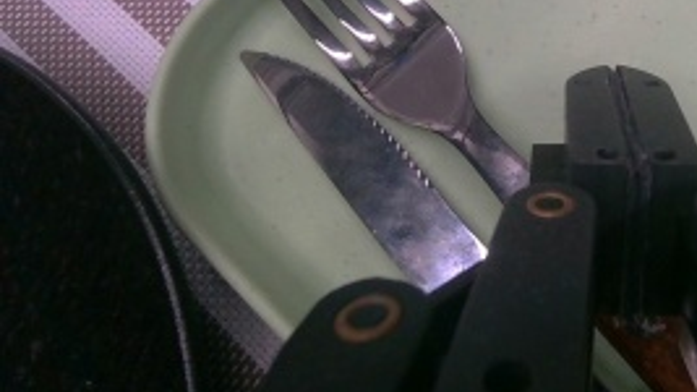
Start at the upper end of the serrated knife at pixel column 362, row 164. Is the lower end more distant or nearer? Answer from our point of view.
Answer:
nearer
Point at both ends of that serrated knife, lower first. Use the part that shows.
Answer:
column 463, row 278 and column 255, row 43
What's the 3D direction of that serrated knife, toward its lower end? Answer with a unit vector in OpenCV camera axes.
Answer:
[0.59, 0.71, -0.37]
